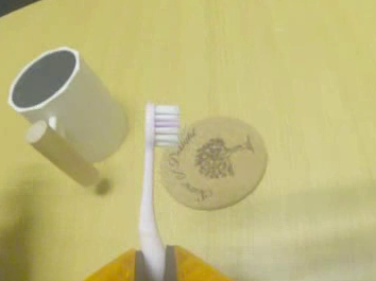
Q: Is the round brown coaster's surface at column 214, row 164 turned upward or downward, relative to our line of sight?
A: Up
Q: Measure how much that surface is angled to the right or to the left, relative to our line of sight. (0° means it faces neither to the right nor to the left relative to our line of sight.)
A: Left by 11 degrees
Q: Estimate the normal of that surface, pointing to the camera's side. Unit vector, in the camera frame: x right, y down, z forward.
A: (-0.24, -0.51, -0.83)
